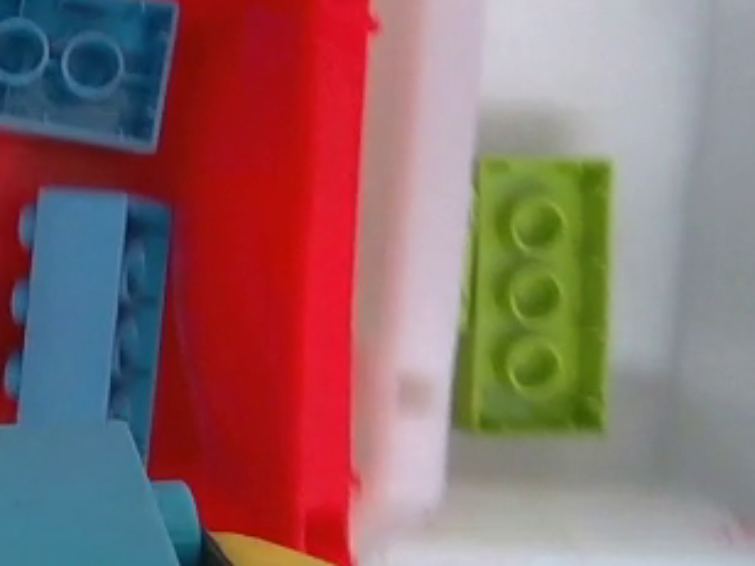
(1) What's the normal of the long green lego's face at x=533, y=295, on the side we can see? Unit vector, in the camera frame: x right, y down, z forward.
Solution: [0.46, 0.09, -0.88]
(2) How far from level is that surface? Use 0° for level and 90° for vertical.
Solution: 2°.
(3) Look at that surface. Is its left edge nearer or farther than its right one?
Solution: Nearer.
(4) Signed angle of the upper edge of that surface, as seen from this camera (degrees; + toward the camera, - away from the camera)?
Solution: 7
